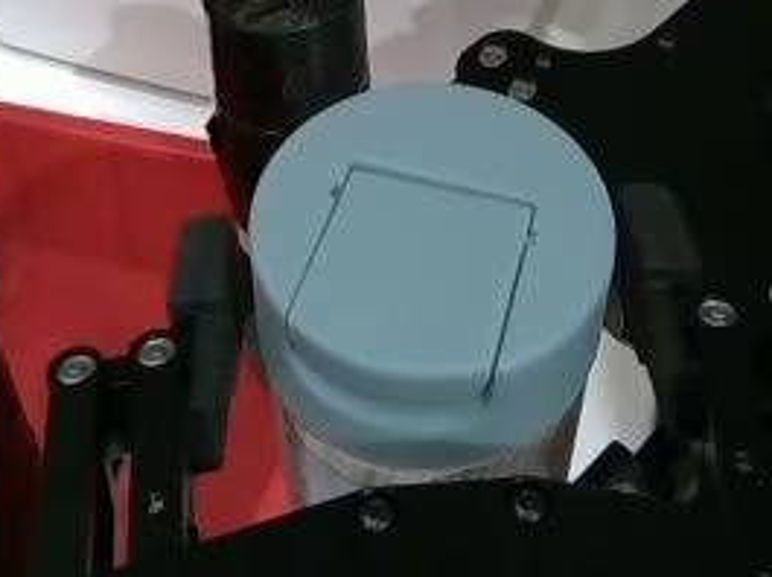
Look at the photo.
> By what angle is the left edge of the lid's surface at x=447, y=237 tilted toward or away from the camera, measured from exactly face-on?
away from the camera by 1 degree
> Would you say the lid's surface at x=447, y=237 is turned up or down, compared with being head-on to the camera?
up
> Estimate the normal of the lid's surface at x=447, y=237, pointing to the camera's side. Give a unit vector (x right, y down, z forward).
(-0.06, -0.55, -0.83)
